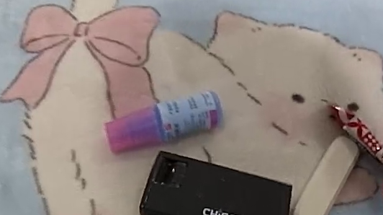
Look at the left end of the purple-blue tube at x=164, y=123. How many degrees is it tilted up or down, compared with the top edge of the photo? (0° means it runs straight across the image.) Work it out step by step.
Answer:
Ends: left x=107, y=141; right x=221, y=107
Result: Down by 17°
